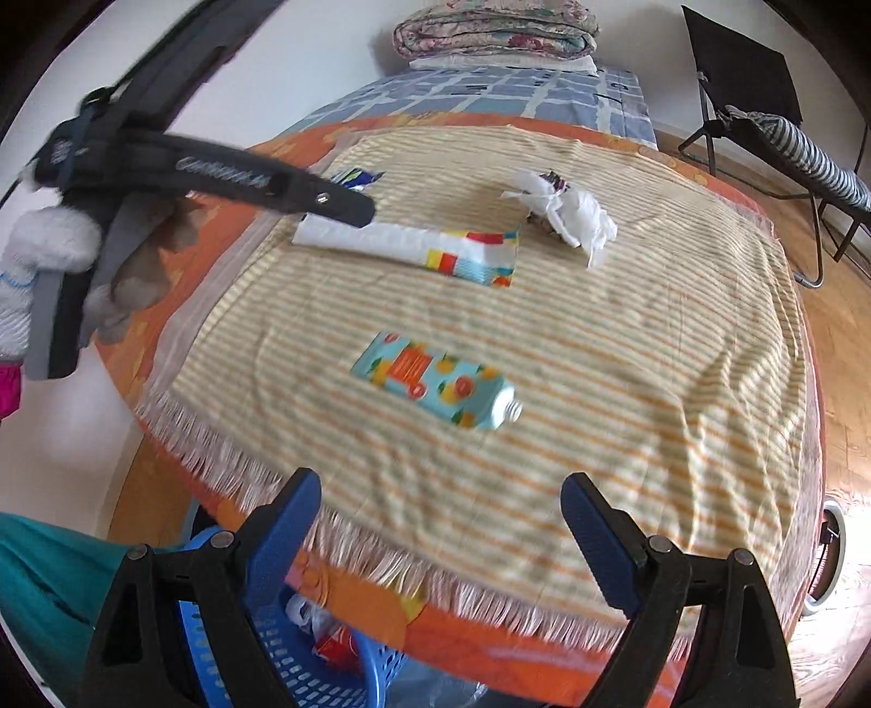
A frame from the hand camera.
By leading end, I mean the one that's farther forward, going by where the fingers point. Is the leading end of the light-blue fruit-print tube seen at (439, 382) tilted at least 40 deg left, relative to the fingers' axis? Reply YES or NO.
YES

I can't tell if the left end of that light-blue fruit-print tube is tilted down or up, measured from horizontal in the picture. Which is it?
Up.

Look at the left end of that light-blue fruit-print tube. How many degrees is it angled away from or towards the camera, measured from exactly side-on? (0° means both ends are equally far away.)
Away by 27 deg.

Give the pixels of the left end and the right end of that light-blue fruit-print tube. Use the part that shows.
(360, 347) and (518, 417)

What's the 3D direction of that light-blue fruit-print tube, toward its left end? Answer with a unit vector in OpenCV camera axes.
[-0.82, -0.33, 0.46]

